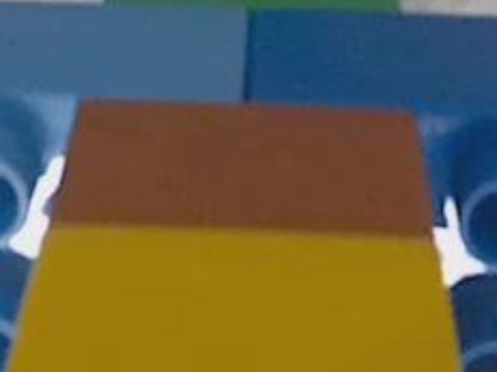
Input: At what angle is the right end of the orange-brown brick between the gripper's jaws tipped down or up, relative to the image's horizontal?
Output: 3 degrees down
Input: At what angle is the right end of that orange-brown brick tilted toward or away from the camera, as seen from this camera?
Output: 4 degrees toward
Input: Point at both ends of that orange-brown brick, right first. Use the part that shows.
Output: <432, 178> and <53, 161>
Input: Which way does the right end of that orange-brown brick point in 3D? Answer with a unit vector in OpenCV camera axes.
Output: (1.00, 0.04, -0.06)
